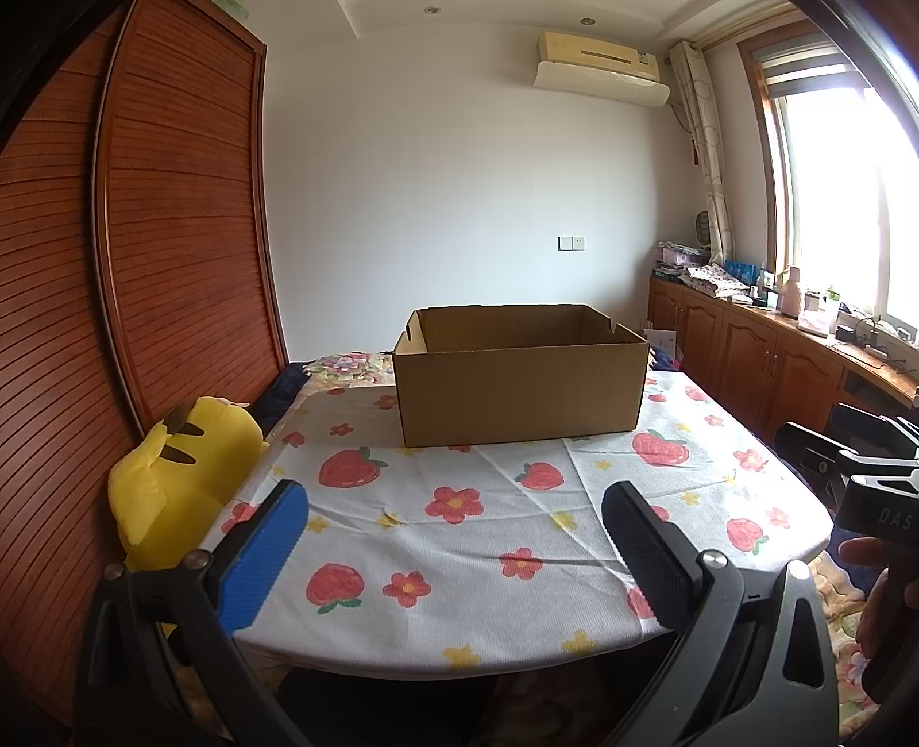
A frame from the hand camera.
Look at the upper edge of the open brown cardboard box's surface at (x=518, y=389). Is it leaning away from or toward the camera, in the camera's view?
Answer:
Toward.
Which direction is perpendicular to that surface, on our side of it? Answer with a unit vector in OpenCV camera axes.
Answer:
x=0.03, y=0.41, z=-0.91
